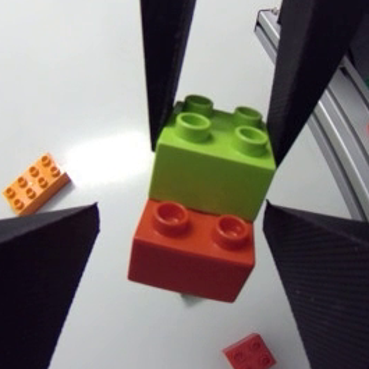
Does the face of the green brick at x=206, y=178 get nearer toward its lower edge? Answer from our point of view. no
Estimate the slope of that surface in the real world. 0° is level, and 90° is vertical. 58°
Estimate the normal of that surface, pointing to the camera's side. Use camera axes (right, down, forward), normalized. (-0.12, 0.57, -0.82)
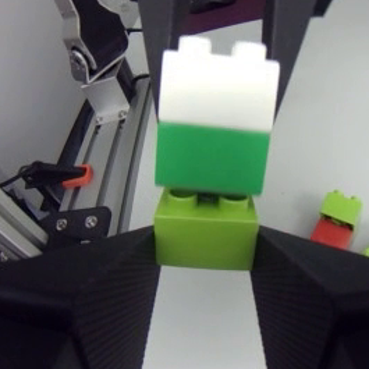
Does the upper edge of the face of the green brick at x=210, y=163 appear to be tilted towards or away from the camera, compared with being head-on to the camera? towards
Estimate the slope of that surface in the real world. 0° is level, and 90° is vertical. 60°
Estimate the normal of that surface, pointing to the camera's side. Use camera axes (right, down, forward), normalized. (-0.09, 0.35, -0.93)
